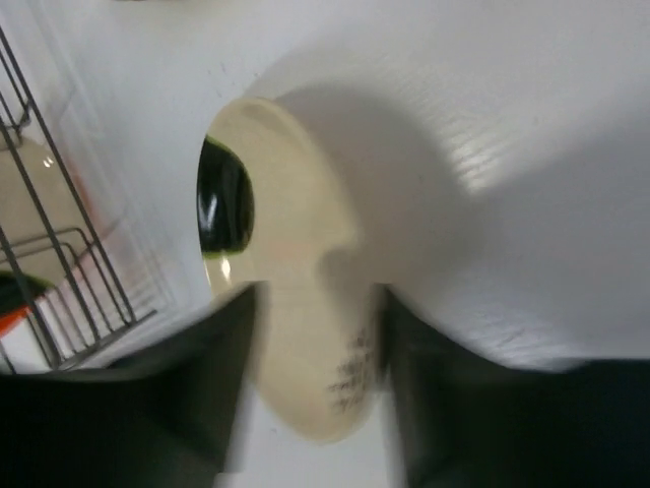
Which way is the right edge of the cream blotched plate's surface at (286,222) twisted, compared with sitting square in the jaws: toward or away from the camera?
Toward
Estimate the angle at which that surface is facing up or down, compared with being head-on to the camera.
Down by 18°
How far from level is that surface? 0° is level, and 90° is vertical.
5°
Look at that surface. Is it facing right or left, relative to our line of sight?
Left
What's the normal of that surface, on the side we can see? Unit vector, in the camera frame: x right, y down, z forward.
(-0.50, 0.30, -0.81)
